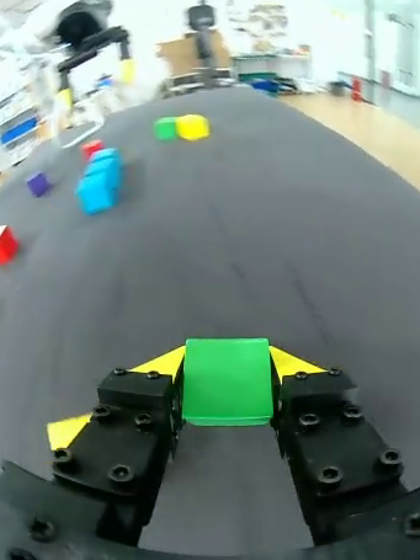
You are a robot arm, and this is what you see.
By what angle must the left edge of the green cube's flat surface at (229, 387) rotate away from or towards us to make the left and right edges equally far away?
Turn it towards us by 3 degrees
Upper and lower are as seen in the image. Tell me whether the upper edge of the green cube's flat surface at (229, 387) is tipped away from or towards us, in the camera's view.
Away
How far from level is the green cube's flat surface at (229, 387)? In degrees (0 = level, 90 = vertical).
5 degrees
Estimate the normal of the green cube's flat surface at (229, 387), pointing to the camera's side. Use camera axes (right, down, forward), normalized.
(-0.10, -0.68, -0.72)
